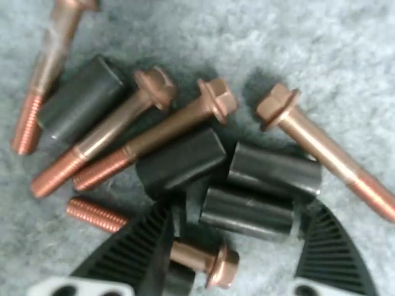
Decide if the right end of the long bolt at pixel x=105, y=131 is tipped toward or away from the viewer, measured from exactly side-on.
Toward the viewer.
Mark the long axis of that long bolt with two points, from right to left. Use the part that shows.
x=166, y=74 and x=35, y=196
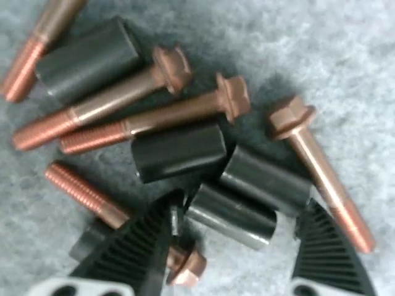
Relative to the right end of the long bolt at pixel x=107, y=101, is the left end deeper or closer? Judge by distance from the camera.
Deeper.
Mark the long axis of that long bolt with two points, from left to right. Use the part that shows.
x=14, y=145 and x=187, y=62
